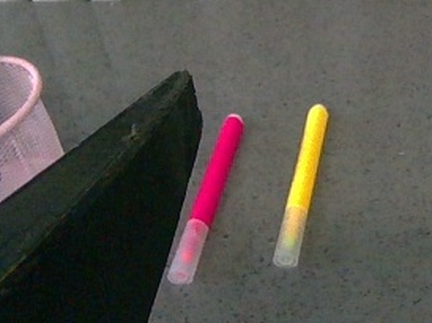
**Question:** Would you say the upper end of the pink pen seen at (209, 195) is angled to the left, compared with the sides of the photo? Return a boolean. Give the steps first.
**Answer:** Ends: upper (237, 115); lower (177, 284)
Result: false

